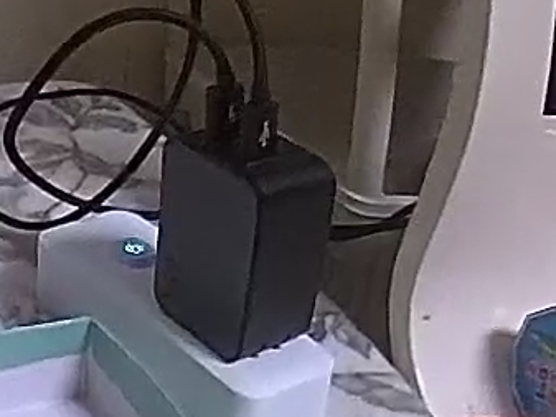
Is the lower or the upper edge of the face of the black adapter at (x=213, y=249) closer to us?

Upper

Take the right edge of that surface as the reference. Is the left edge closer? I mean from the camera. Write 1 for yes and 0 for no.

0

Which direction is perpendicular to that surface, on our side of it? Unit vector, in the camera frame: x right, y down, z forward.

[-0.64, 0.24, -0.73]

